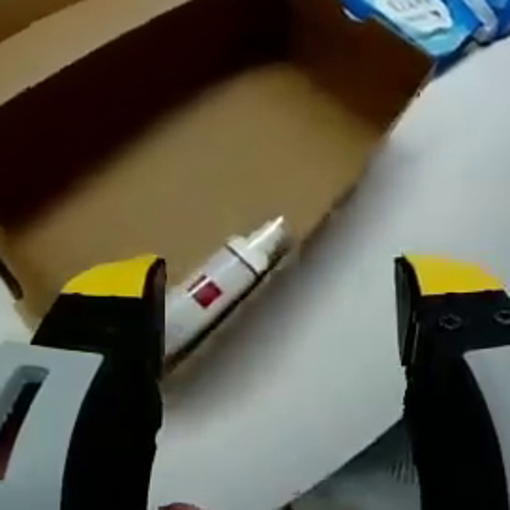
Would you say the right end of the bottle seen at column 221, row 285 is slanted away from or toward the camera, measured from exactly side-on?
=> Away
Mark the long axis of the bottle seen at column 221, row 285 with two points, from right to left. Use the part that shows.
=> column 285, row 221 and column 155, row 345
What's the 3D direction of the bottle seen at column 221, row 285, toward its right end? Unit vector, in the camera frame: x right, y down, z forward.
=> x=0.65, y=-0.67, z=0.36
